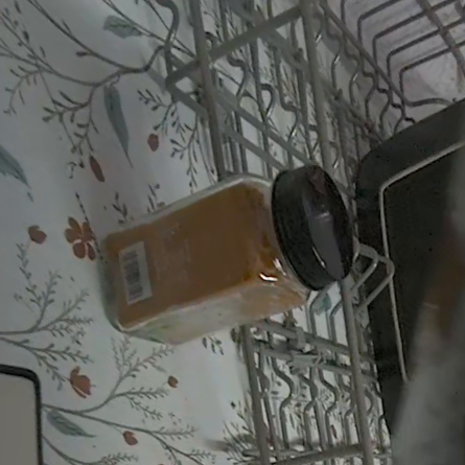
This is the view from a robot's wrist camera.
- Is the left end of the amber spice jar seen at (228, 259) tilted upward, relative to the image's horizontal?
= no
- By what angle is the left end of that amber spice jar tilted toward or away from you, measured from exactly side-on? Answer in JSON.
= {"direction": "away", "degrees": 28}
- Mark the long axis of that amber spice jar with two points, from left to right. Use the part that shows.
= (104, 303) and (349, 216)
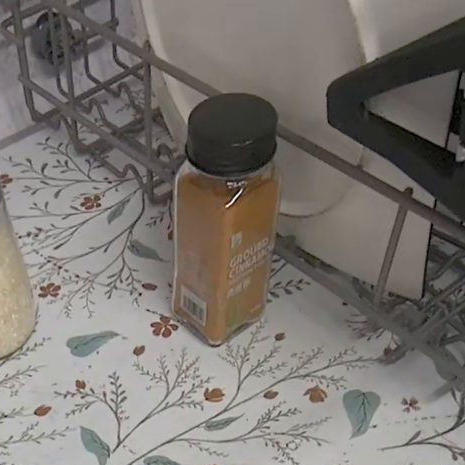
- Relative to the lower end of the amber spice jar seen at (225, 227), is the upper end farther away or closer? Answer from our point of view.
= closer
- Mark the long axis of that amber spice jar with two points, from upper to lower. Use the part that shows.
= (236, 93) and (215, 344)
